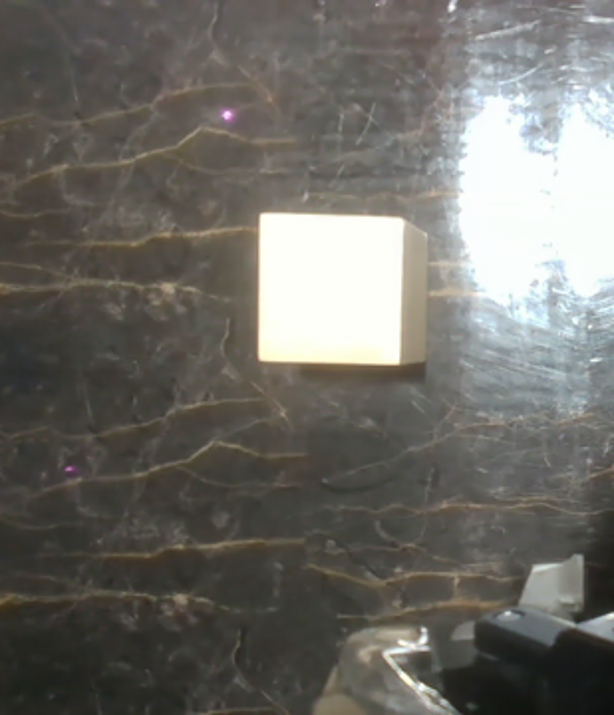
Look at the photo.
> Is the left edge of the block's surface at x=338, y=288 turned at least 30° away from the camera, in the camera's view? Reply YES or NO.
NO
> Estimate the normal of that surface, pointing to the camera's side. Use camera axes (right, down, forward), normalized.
x=-0.31, y=0.00, z=-0.95
